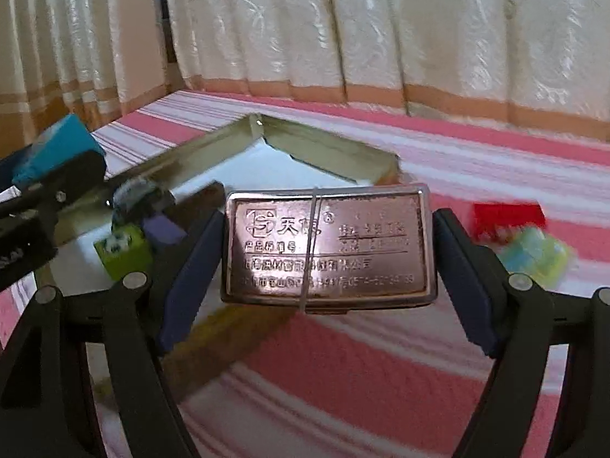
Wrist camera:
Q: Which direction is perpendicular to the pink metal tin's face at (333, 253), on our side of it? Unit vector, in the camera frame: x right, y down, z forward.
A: (-0.18, -0.29, -0.94)
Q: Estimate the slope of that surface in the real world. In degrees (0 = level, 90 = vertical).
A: 31 degrees
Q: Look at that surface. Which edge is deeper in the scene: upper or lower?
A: The upper edge
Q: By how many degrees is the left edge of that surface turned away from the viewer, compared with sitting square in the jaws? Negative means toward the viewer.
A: 8
